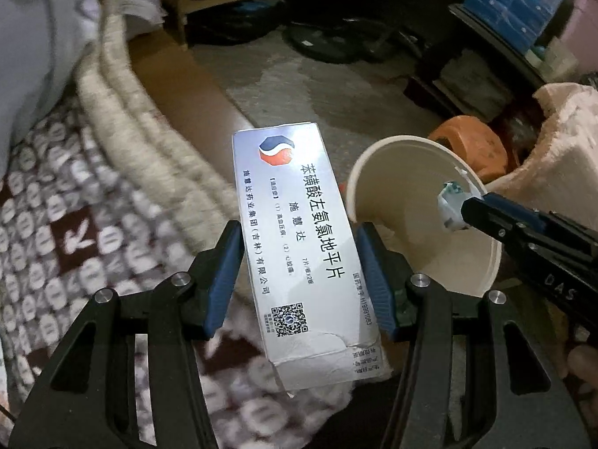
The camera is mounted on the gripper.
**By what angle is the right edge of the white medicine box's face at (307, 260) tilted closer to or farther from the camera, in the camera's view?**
4° farther.

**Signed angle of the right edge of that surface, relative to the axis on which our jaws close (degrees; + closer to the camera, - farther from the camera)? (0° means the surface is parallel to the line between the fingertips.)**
-1

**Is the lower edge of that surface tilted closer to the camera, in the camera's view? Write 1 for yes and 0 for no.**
1

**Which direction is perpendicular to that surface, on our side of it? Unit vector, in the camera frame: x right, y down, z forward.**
[0.04, -0.31, -0.95]

